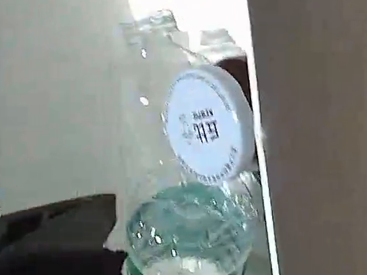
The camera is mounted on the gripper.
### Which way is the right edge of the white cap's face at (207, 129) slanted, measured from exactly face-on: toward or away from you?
Toward

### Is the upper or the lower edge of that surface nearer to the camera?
Upper

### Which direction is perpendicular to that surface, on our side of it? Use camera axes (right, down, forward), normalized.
(-0.78, 0.23, -0.58)

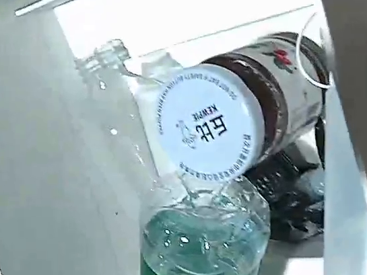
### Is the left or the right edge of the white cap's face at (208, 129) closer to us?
Right

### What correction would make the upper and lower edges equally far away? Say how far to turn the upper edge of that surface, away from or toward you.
Turn it away from me by 19 degrees

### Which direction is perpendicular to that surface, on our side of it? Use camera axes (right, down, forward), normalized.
(-0.57, 0.28, -0.77)

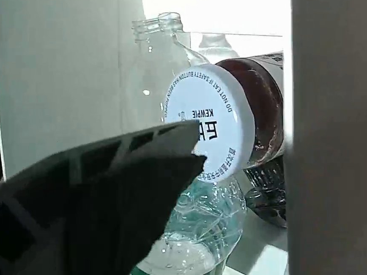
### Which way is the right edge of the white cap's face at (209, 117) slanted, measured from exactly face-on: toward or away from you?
Toward

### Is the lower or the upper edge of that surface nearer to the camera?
Upper

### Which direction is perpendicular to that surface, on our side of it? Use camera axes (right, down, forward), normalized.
(-0.77, 0.23, -0.59)

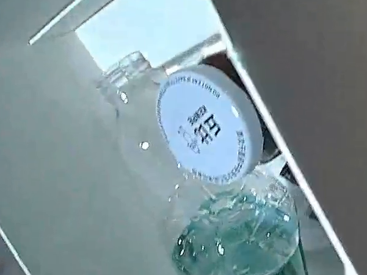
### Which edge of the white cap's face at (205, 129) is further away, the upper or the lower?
Lower

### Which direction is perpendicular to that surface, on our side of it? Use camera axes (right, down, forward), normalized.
(-0.69, 0.39, -0.61)

